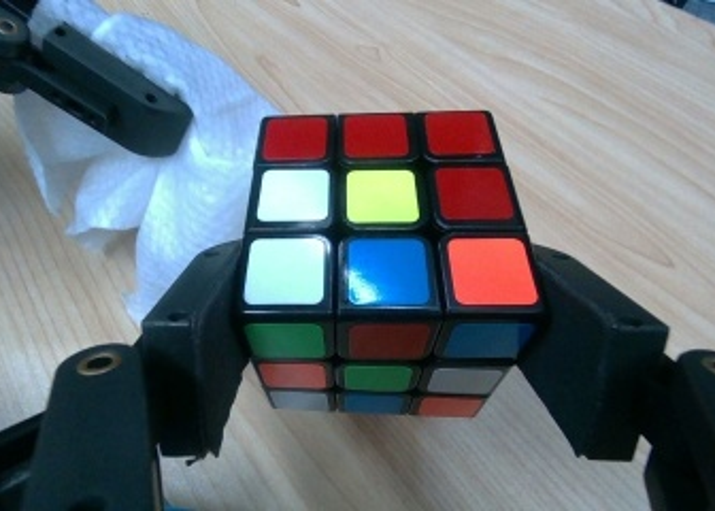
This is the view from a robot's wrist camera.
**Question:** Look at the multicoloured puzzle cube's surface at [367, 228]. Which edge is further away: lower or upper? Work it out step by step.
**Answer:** Normal (right, down, forward): [0.00, -0.56, -0.83]
Result: upper

